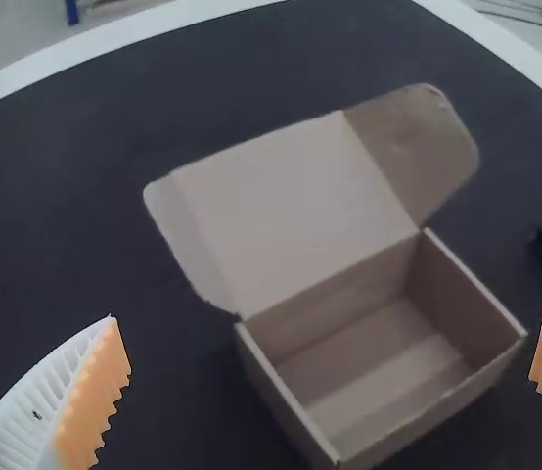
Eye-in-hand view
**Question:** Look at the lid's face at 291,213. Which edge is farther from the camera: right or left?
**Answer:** The right edge.

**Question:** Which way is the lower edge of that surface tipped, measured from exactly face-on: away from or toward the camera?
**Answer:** Toward the camera.

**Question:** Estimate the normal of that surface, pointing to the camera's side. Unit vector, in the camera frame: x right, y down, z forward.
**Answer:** x=0.13, y=-0.37, z=-0.92

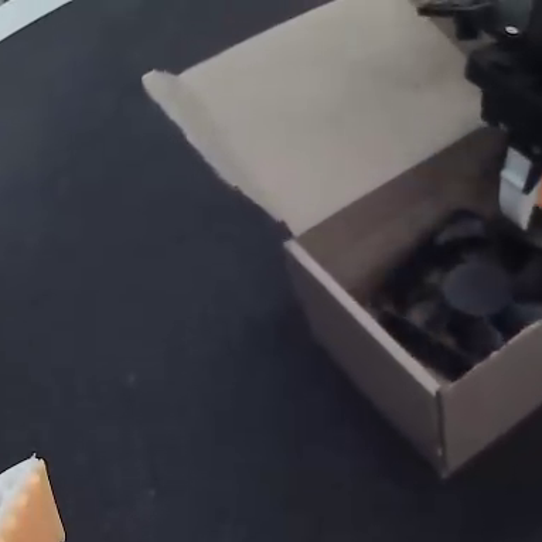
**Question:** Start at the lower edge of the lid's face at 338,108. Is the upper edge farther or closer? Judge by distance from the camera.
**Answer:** Farther.

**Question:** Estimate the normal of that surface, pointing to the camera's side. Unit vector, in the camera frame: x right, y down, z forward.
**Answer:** x=-0.01, y=-0.36, z=-0.93

